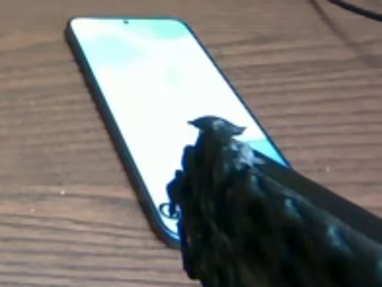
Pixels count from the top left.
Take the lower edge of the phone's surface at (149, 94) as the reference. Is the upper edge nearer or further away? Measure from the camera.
further away
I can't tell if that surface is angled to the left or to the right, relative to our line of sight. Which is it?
to the right
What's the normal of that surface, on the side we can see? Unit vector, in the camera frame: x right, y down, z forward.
(0.30, -0.69, -0.66)
